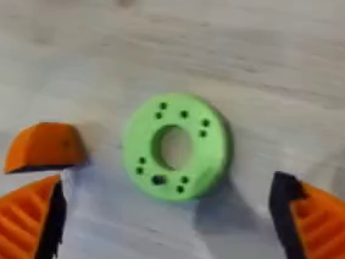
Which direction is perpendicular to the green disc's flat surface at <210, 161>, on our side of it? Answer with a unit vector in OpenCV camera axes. [-0.33, -0.06, -0.94]
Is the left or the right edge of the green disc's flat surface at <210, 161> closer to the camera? right
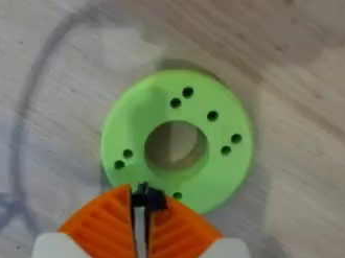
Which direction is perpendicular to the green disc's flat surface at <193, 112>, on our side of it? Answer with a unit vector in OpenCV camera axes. [0.03, 0.28, -0.96]
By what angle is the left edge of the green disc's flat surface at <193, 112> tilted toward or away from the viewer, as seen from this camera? 5° toward
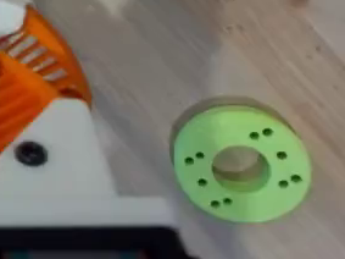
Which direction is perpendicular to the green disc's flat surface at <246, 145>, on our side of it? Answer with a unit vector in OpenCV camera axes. [0.04, 0.35, -0.93]
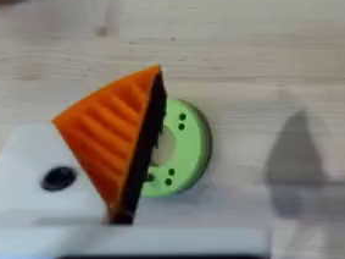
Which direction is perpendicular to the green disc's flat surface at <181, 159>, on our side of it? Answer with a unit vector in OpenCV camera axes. [-0.39, -0.10, -0.91]
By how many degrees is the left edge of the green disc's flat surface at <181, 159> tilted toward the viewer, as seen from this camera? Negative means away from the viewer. -22
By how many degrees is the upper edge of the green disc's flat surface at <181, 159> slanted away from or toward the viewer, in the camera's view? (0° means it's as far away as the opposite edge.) 2° away
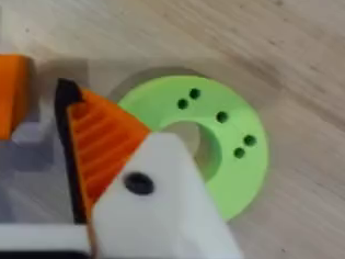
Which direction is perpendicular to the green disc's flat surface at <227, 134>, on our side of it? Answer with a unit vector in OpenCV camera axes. [0.25, 0.13, -0.96]
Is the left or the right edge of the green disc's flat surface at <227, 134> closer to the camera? left
